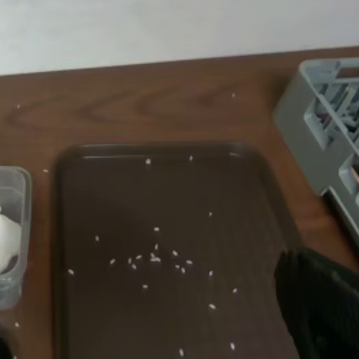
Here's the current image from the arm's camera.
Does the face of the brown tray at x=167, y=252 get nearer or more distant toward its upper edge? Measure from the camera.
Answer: More distant
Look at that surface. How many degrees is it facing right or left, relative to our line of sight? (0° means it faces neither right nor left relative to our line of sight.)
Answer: Right by 12 degrees
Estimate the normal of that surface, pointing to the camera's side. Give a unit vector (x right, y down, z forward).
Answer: x=0.20, y=-0.58, z=-0.79
